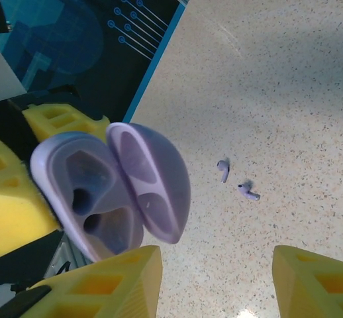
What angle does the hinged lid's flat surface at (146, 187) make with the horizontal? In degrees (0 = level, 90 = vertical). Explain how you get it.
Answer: Normal (right, down, forward): (-0.64, 0.41, -0.65)
Up: (-0.77, -0.34, -0.54)
Result: 45°
